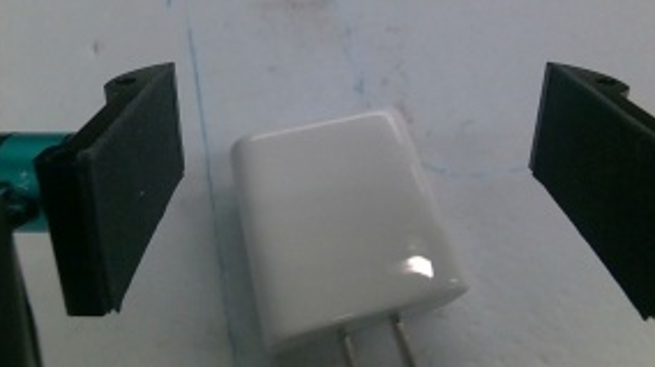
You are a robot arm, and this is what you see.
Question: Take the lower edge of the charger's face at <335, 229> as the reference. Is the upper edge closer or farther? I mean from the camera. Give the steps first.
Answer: Normal (right, down, forward): x=0.06, y=-0.38, z=-0.92
Result: farther

